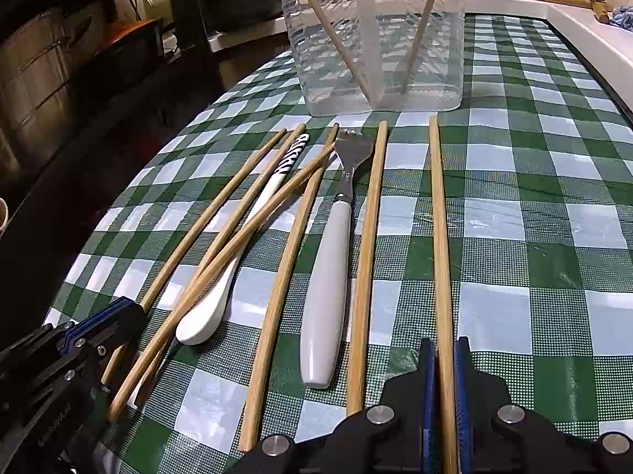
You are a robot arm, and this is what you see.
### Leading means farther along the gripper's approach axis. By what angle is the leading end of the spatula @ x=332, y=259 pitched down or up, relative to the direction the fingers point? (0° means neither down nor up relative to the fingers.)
Up by 36°

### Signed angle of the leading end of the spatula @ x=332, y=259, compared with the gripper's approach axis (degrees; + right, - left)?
-6

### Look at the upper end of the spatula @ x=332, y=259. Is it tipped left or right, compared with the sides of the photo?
Right

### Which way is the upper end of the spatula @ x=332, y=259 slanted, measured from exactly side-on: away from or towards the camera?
Away from the camera

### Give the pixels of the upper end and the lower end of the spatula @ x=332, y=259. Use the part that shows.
x=358, y=131 and x=317, y=388

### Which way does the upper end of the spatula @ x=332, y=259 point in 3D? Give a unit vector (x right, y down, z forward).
x=0.16, y=-0.71, z=0.69

